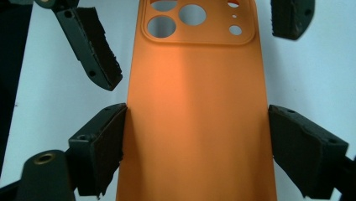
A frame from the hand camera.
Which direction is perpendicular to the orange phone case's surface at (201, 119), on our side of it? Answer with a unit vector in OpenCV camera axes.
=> x=-0.02, y=-0.26, z=-0.97
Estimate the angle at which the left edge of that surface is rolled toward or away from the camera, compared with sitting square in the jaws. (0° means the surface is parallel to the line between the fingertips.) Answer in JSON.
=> {"direction": "away", "degrees": 1}
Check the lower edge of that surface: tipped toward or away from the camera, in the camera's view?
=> toward
